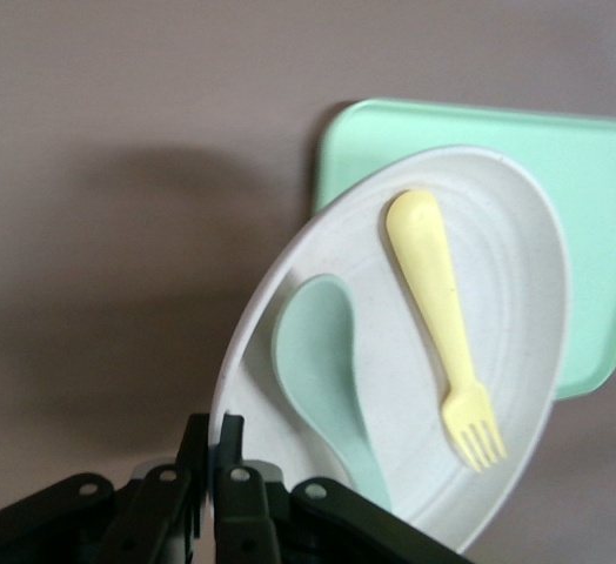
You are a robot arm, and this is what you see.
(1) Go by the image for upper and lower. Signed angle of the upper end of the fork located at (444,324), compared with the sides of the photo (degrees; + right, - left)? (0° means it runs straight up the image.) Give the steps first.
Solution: Ends: upper (405,192); lower (488,470)
Result: -17
